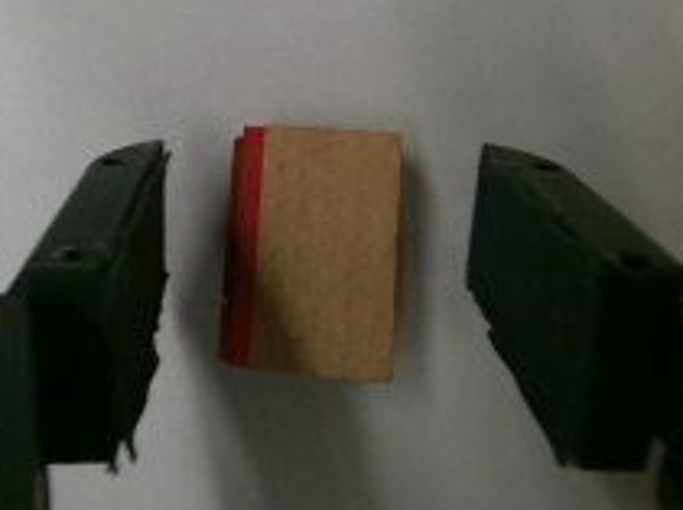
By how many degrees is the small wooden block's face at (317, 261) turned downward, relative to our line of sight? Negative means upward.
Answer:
0
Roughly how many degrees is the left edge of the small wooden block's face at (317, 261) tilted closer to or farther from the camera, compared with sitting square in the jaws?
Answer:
farther by 5°
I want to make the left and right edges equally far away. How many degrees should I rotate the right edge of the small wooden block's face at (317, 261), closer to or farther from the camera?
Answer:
turn it closer to the camera by 1°
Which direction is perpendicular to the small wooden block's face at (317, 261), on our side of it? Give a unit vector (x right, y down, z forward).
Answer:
(0.05, 0.00, -1.00)
